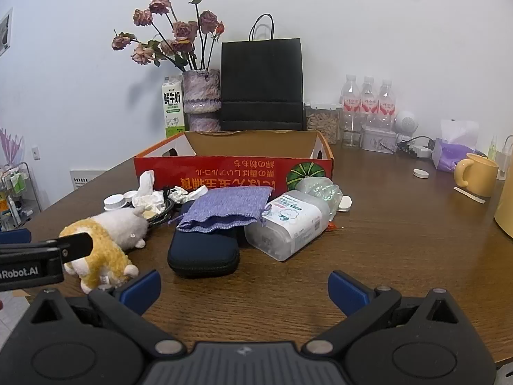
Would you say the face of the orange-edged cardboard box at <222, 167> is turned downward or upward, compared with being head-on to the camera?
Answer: Down
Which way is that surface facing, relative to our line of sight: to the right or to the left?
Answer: Left
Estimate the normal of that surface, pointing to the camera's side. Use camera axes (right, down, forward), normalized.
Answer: (-0.13, 0.44, -0.89)
